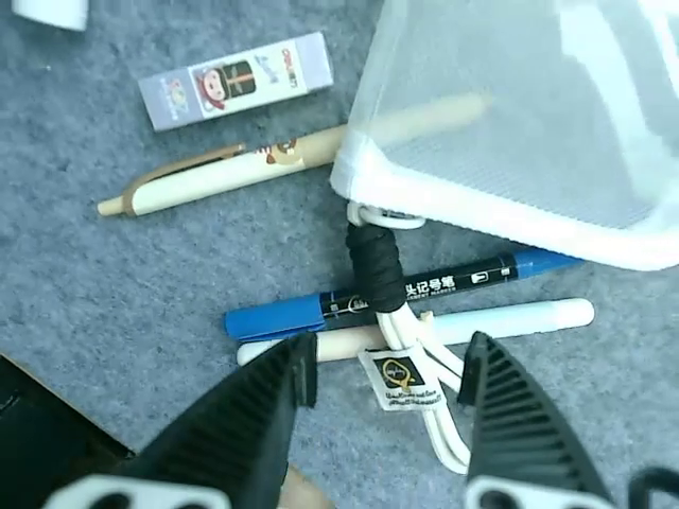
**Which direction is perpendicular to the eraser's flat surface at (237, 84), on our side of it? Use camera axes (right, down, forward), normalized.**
x=-0.04, y=0.32, z=-0.95

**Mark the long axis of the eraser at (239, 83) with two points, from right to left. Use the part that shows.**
(328, 61) and (145, 106)

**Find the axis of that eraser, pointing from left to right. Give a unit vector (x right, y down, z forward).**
x=0.97, y=-0.21, z=-0.11

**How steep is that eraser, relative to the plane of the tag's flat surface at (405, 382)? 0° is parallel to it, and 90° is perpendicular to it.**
26 degrees

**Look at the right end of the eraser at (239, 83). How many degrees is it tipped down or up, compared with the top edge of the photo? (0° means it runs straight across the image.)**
Up by 14 degrees

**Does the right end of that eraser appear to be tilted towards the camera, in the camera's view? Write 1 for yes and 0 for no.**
1

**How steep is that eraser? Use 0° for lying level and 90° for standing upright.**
0 degrees

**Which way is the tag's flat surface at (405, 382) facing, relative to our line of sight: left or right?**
Left

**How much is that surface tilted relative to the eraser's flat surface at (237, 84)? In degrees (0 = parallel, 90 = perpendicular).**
27 degrees

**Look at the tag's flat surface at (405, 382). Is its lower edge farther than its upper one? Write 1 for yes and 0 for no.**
1

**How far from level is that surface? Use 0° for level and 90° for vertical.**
26 degrees

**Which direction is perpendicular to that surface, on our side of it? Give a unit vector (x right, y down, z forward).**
x=-0.44, y=0.47, z=-0.76

